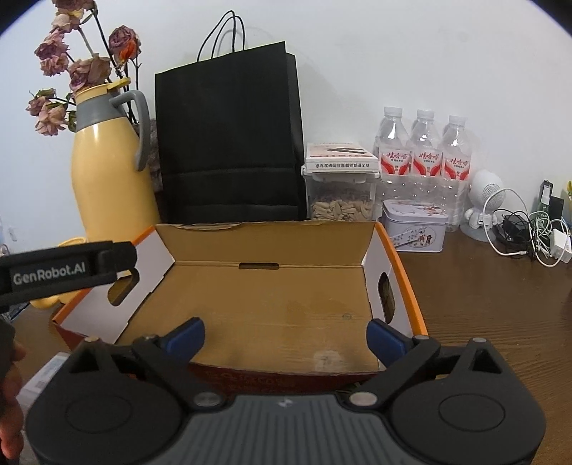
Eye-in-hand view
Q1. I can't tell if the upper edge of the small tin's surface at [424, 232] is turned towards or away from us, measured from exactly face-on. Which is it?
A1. towards us

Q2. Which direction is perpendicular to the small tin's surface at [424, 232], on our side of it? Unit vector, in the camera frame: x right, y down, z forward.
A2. x=-0.13, y=0.38, z=-0.92

